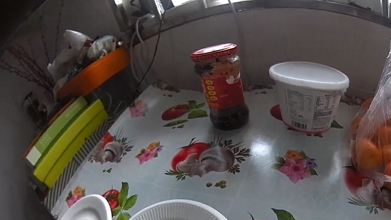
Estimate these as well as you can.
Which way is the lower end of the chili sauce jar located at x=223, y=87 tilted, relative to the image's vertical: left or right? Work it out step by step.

Ends: lower x=232, y=129; upper x=213, y=45
Result: Right.

